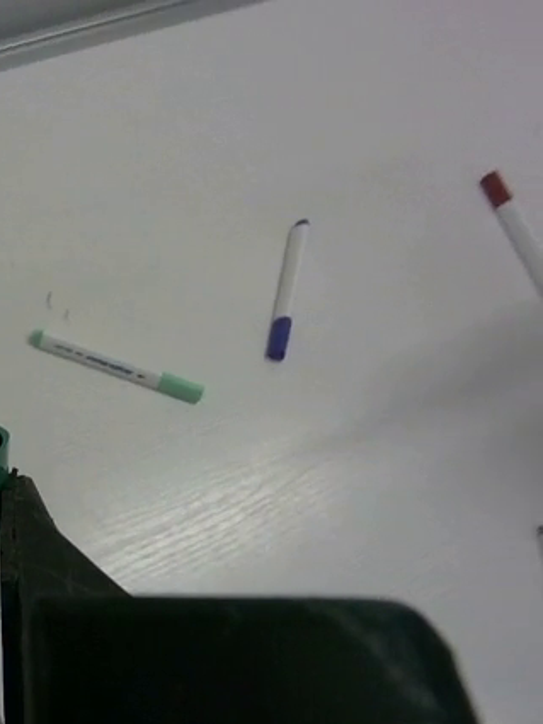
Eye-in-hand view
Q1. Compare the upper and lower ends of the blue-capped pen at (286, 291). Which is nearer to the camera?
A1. lower

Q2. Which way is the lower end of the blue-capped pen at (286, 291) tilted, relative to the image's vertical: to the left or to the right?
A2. left

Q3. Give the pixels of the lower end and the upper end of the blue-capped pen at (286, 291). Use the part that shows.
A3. (274, 360) and (299, 220)

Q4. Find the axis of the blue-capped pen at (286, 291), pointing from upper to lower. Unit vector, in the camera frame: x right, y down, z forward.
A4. [-0.14, 0.83, -0.54]

